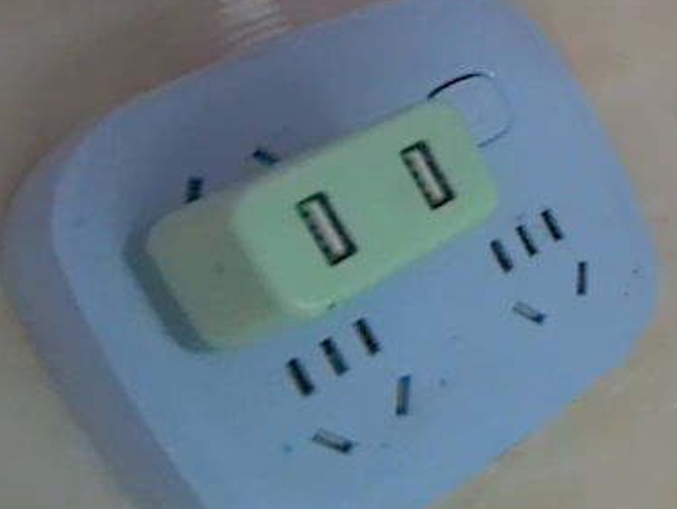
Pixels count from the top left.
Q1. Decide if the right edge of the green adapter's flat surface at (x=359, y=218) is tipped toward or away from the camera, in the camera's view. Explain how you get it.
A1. Normal (right, down, forward): [0.34, -0.13, -0.93]
Result: Away from the camera

